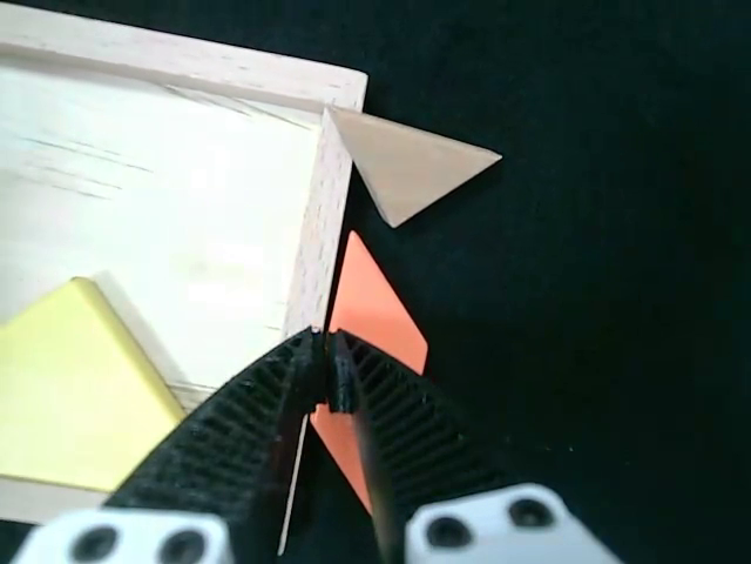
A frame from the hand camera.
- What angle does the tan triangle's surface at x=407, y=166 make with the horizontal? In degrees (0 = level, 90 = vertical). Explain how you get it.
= Normal (right, down, forward): (0.10, 0.13, -0.99)
Up: (0.05, -0.04, -1.00)
Result: 10°
